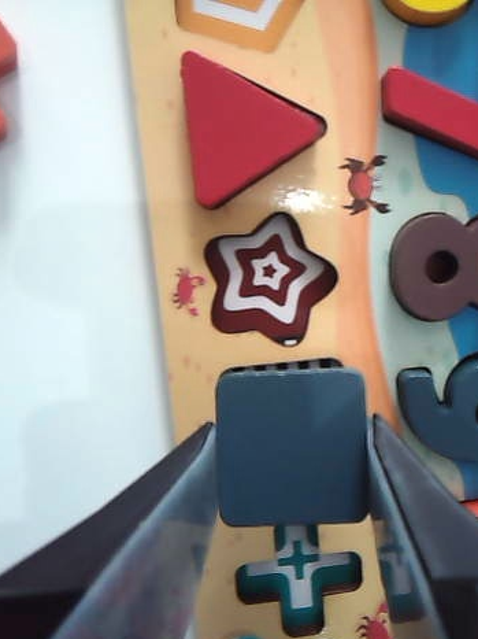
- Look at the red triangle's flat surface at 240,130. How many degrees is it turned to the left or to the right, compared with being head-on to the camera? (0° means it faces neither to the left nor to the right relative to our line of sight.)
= to the left by 3°
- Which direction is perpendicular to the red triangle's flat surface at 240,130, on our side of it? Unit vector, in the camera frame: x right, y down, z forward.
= [-0.06, 0.15, -0.99]
